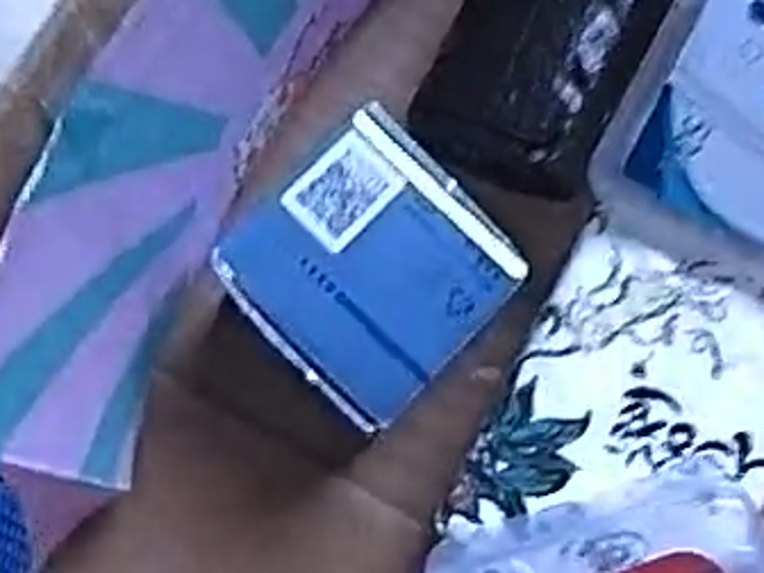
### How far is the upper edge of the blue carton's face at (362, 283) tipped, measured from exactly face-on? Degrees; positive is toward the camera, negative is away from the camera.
-6

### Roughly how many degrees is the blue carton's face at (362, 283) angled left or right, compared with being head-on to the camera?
right by 2°

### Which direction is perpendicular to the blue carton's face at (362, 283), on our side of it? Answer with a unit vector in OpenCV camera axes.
x=0.04, y=-0.11, z=-0.99

